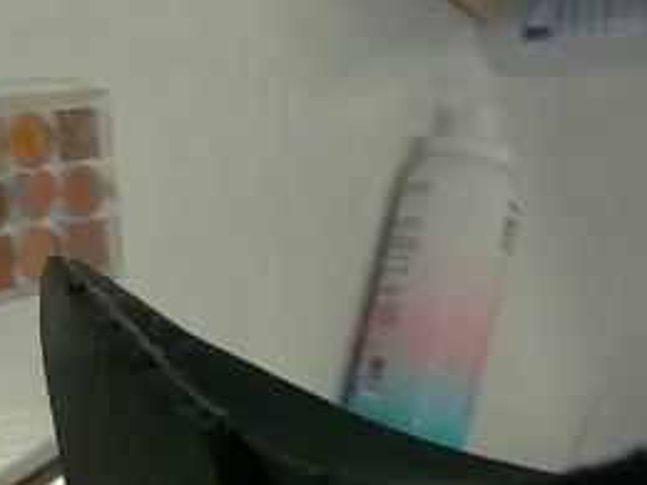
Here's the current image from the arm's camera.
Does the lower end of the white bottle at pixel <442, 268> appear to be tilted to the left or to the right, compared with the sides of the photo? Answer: to the left
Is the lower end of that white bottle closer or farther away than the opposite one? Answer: closer
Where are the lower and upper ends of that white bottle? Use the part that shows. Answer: <410, 434> and <473, 101>
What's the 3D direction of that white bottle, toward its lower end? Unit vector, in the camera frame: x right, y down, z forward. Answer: (-0.20, 0.95, -0.24)
